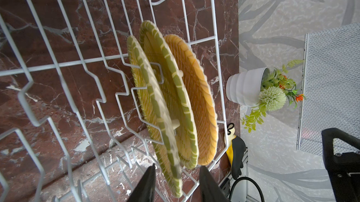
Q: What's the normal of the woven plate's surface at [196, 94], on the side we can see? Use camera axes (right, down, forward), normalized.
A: x=-0.83, y=0.25, z=-0.50
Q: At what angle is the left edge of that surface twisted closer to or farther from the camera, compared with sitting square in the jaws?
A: 57° farther.
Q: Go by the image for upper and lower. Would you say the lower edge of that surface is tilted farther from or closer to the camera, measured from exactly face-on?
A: Farther.
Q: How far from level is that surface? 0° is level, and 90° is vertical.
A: 79°.
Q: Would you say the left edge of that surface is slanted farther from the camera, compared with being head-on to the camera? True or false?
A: True.
